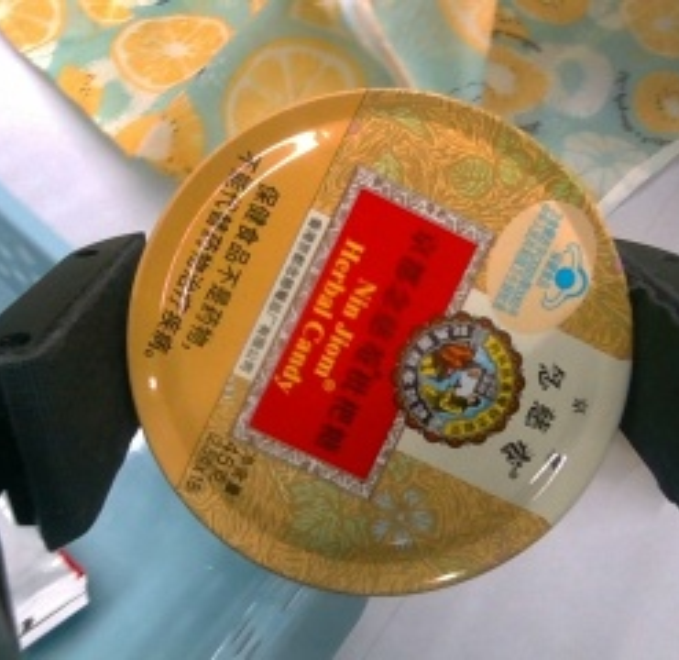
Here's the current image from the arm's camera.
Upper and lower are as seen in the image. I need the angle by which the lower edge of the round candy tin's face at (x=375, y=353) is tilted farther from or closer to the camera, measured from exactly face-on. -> 2 degrees farther.
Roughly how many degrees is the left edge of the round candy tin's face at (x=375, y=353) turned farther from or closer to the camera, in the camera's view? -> 6 degrees closer.
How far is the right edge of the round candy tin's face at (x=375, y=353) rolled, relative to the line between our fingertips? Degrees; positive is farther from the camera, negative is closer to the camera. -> 1
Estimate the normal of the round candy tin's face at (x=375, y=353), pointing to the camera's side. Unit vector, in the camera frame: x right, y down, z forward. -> x=0.04, y=-0.01, z=-1.00
